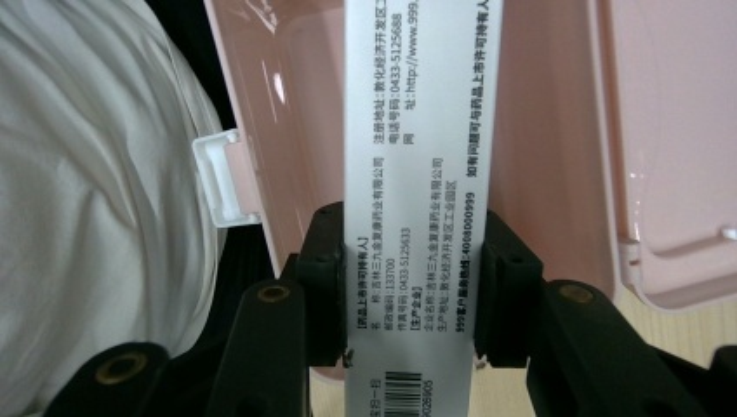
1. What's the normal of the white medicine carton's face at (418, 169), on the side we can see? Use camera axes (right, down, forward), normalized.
[-0.02, 0.21, -0.98]
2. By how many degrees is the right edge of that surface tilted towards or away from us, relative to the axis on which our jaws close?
2° towards
